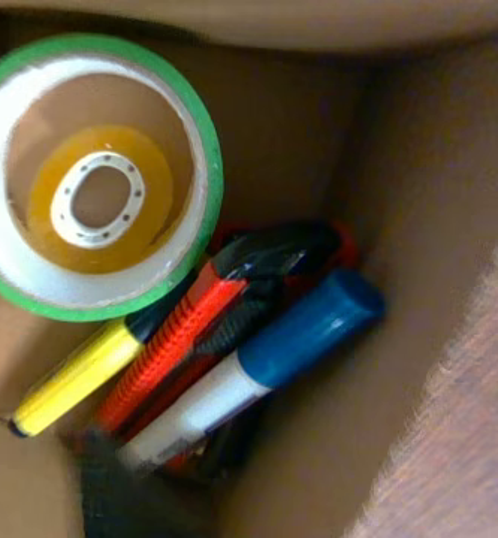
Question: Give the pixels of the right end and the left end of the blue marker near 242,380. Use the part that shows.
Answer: 370,284 and 127,466

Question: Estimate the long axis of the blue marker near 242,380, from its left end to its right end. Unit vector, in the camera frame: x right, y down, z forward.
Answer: x=0.58, y=-0.63, z=-0.52

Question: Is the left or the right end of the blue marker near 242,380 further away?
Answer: the left end

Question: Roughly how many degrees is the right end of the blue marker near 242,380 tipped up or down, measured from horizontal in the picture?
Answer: 37 degrees up

